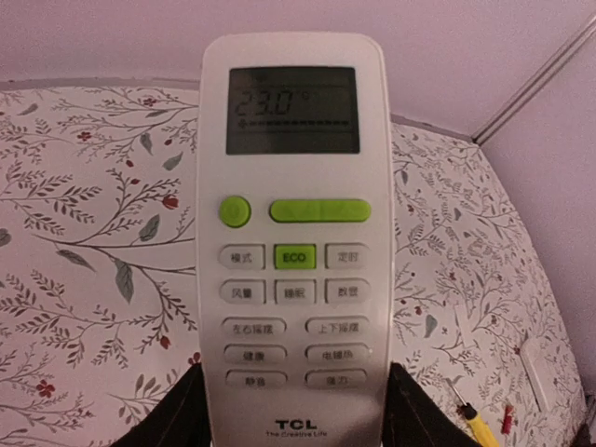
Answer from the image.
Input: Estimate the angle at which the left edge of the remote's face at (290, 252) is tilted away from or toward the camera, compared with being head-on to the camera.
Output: toward by 2 degrees
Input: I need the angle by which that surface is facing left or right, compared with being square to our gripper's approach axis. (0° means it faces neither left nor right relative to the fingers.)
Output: right by 3 degrees
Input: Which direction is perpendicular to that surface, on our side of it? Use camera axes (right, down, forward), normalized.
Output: x=0.05, y=-0.01, z=-1.00
